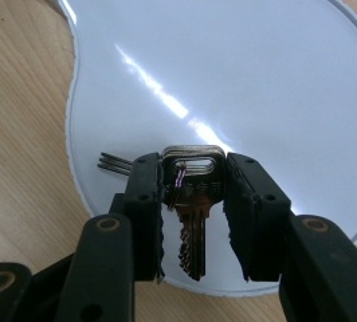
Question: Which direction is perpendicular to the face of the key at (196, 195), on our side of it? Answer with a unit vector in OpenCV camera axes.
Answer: [0.10, -0.04, -0.99]

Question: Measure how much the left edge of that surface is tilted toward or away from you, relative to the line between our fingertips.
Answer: Toward by 3°

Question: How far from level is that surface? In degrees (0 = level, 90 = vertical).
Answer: 4°

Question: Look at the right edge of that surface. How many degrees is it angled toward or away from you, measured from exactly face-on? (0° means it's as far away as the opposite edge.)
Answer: Away by 9°

